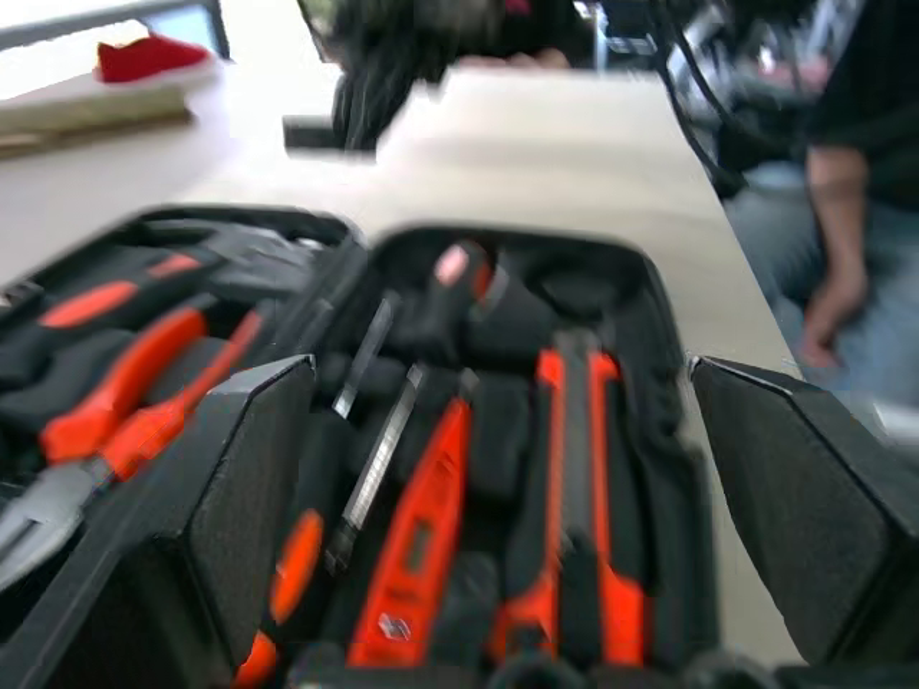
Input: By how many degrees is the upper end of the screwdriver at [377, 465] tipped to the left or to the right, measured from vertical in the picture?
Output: 24 degrees to the right.
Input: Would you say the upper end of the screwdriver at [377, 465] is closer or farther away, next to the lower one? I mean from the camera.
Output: Farther away.
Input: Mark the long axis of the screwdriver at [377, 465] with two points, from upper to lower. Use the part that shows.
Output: [421, 365] and [328, 572]
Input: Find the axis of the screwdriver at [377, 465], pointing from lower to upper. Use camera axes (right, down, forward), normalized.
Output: (0.24, -0.62, 0.74)
